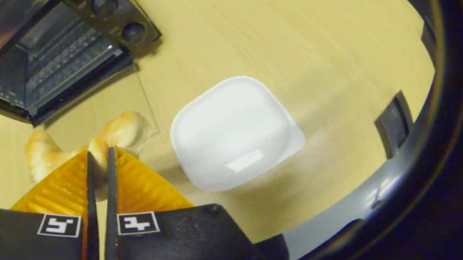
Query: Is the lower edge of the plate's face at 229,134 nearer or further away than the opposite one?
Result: nearer
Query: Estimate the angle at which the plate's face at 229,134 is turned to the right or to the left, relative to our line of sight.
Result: 13 deg to the left
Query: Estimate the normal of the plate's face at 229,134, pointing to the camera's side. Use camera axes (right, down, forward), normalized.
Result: x=-0.21, y=-0.19, z=-0.96
